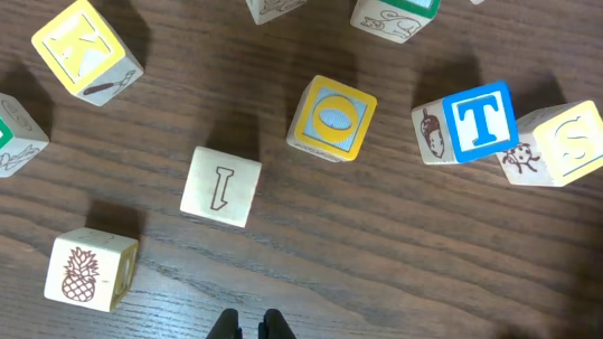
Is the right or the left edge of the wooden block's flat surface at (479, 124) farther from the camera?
Right.
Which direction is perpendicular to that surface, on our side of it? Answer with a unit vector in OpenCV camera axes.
[0.14, 0.01, -0.99]
